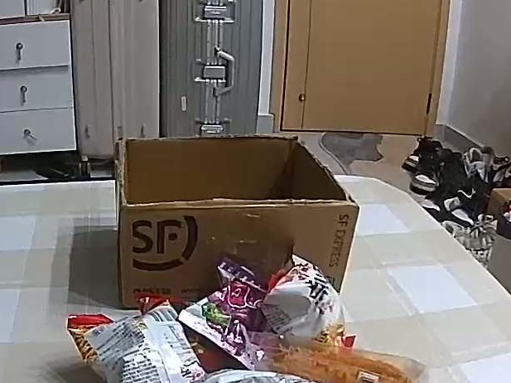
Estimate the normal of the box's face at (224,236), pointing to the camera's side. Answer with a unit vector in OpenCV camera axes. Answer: x=0.20, y=0.39, z=-0.90
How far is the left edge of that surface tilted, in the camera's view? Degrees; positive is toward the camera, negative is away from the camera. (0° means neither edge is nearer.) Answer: 9
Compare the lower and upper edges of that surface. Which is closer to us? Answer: Upper
